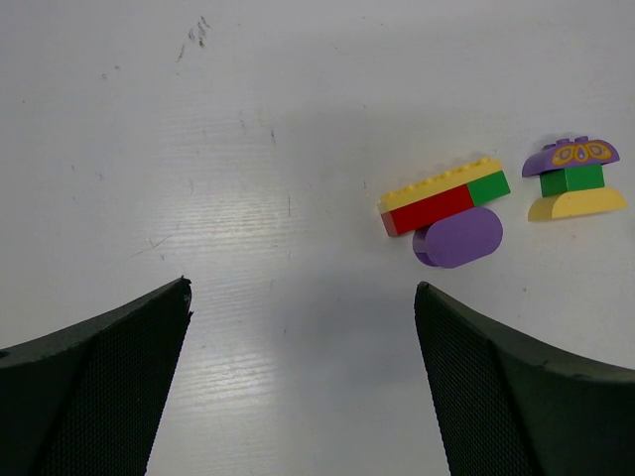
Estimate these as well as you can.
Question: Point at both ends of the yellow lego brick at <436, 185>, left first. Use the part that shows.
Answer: <378, 206> and <499, 161>

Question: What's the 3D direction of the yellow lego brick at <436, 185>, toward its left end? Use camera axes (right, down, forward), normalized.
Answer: [-0.94, 0.35, -0.05]

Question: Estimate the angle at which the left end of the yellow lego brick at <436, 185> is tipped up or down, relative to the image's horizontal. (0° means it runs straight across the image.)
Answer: Down by 20°

